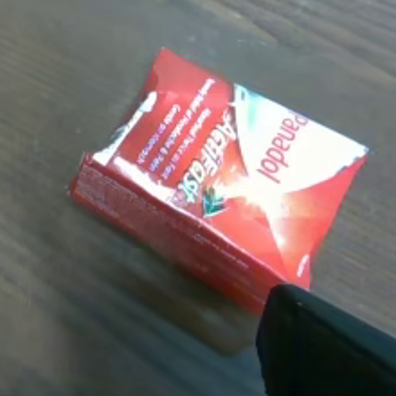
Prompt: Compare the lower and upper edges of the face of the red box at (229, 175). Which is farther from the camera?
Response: The upper edge

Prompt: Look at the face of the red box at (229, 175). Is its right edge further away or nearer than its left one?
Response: Further away

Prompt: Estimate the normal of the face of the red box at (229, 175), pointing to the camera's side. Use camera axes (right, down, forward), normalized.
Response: x=0.33, y=-0.38, z=-0.86

